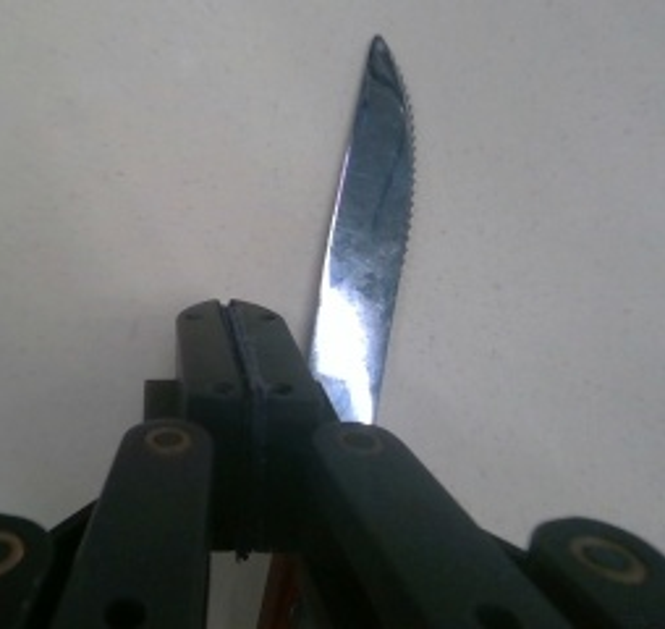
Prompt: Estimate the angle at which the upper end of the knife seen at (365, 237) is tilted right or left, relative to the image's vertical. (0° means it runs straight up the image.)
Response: 8° right.

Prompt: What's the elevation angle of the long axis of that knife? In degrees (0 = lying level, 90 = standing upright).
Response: 2°.

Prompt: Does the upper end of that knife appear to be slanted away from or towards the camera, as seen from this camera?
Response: Away.

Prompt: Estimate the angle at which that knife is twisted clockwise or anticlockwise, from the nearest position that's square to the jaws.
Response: 12° clockwise.

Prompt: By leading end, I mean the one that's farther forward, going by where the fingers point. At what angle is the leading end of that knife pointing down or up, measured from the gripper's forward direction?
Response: 64° up.

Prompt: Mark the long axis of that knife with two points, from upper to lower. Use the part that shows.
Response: (395, 37) and (338, 417)

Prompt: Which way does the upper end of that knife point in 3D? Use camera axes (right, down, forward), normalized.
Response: x=0.15, y=-0.97, z=0.19

